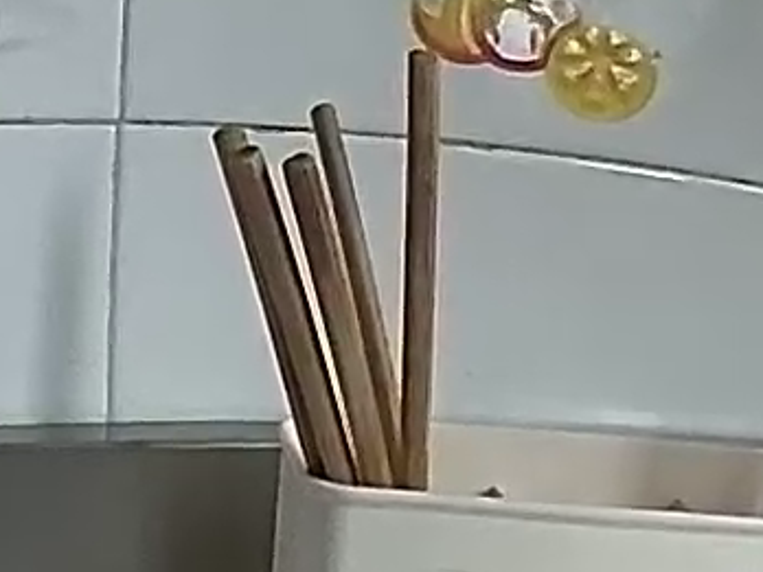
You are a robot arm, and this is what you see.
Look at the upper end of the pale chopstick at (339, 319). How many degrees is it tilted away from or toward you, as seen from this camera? toward me by 34°
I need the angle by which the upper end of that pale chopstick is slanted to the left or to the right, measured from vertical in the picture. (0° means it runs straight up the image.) to the left by 14°
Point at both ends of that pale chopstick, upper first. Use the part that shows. (296, 152) and (380, 487)
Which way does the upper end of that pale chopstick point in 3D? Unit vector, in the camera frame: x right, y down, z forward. x=-0.17, y=-0.82, z=-0.54
